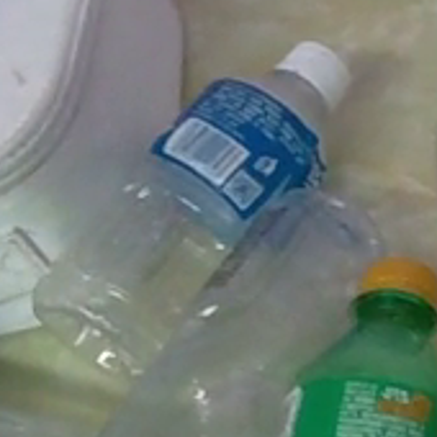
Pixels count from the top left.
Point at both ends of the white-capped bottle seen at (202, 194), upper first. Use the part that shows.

(328, 48) and (72, 347)

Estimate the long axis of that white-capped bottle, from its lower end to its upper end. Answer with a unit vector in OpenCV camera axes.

x=0.60, y=-0.73, z=0.33

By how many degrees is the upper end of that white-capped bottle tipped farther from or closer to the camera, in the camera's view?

Farther from the camera by 21 degrees

